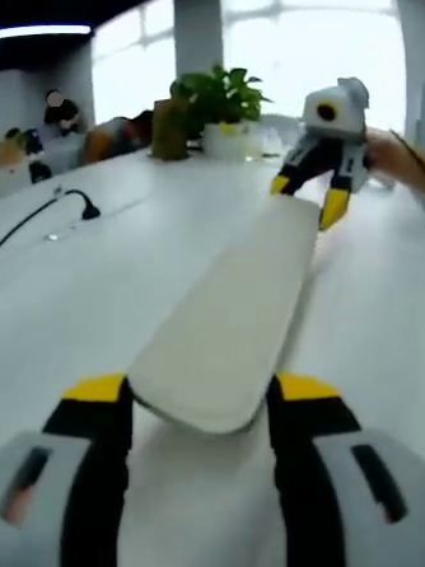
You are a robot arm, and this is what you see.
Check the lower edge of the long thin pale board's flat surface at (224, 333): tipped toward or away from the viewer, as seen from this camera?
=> toward
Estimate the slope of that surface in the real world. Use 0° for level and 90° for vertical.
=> 5 degrees
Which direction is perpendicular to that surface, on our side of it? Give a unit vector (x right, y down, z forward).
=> [0.05, -0.78, -0.63]
